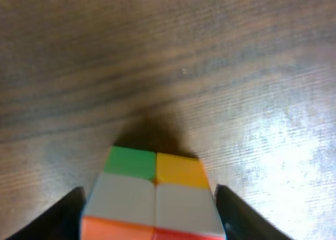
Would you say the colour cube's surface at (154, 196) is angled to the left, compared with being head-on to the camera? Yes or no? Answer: no
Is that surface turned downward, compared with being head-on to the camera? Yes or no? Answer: no
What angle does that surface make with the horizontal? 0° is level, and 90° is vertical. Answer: 87 degrees
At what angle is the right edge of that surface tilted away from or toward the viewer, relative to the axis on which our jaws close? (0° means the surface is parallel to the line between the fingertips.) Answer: away by 8 degrees
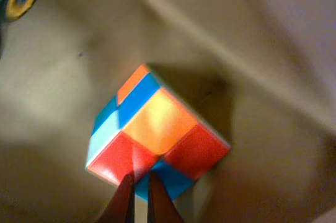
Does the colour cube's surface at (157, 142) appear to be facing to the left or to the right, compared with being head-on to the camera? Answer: right
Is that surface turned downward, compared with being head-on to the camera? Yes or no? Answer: yes
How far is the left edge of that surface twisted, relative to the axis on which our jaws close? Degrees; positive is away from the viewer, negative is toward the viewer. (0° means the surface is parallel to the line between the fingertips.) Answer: -5
